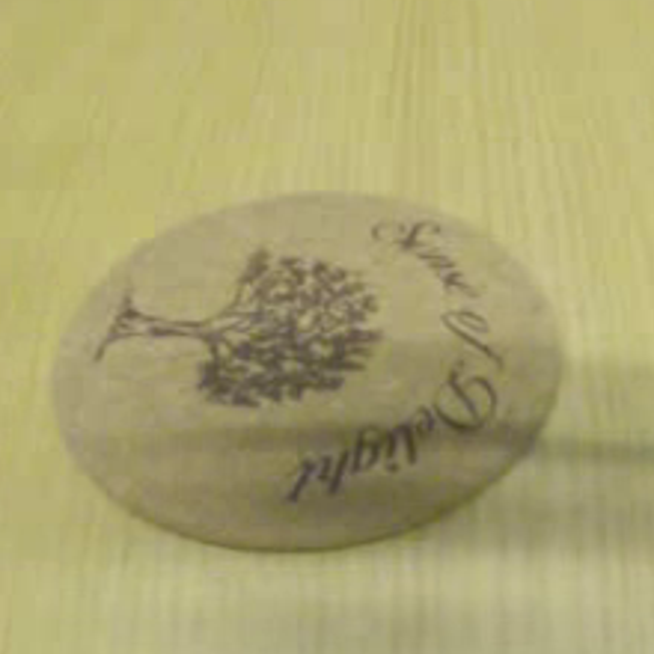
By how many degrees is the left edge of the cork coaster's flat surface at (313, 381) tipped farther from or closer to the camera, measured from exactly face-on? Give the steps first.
Normal (right, down, forward): (0.00, -0.61, -0.80)
Result: farther by 1°
